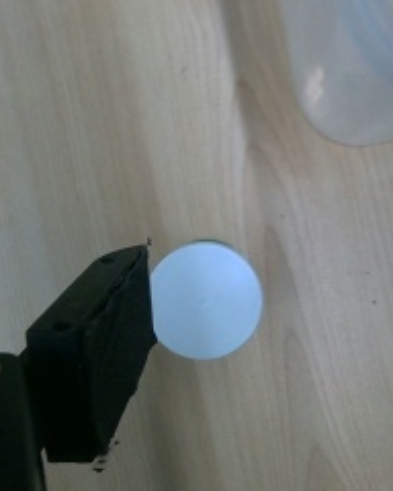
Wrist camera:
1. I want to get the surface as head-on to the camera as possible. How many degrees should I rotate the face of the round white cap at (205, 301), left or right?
Turn it right by 6°.
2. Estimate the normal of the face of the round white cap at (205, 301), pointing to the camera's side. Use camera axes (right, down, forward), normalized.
(-0.13, 0.00, -0.99)
